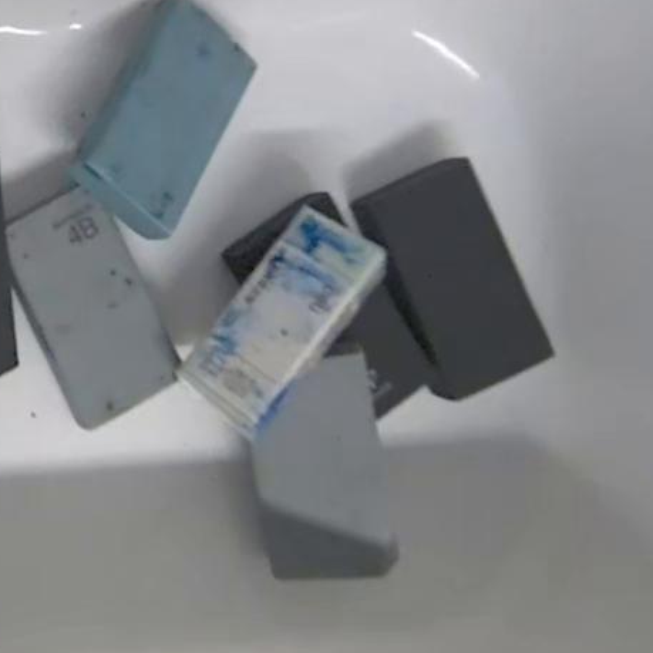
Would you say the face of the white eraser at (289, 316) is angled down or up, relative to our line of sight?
Up
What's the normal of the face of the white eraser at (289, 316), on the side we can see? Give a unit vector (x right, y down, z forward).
[0.11, -0.31, -0.94]
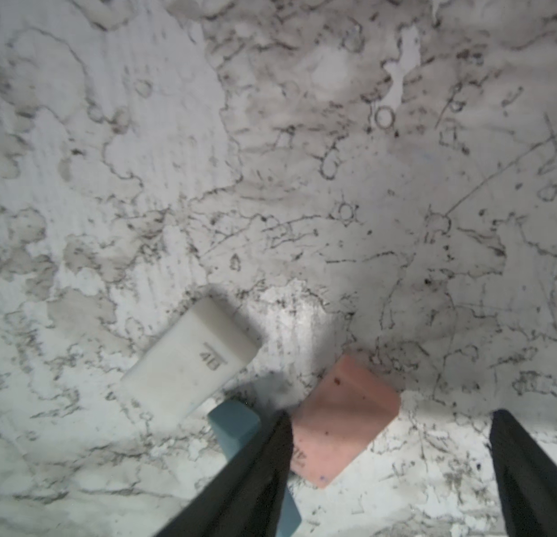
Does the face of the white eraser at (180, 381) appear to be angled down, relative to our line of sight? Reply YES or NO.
YES
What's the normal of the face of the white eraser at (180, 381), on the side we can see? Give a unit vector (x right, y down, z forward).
[-0.40, 0.34, -0.85]
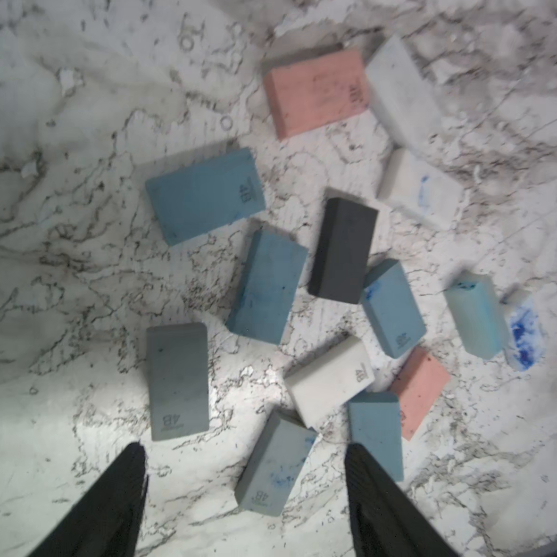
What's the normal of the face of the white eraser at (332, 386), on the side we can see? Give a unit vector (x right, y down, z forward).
[0.43, 0.17, -0.89]
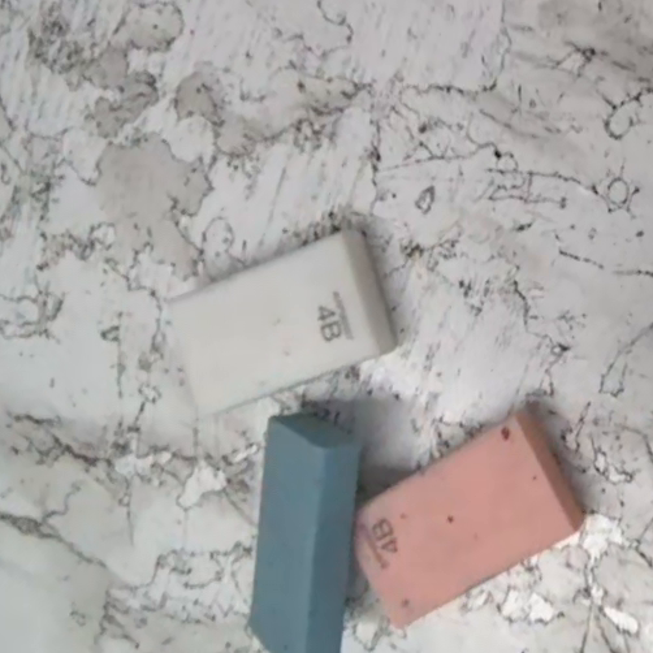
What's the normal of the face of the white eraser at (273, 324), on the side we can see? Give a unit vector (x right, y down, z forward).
[-0.53, 0.05, -0.84]
